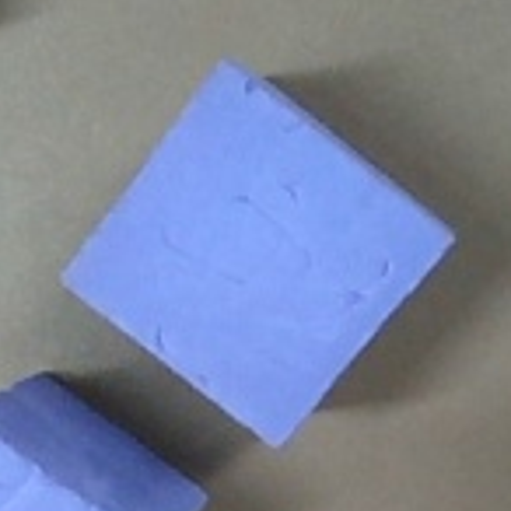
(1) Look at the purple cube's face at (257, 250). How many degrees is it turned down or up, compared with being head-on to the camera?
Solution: down by 2°
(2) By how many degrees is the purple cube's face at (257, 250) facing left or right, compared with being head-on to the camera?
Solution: left by 7°
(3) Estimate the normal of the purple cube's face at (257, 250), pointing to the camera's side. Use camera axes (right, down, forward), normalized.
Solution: x=-0.13, y=0.05, z=-0.99
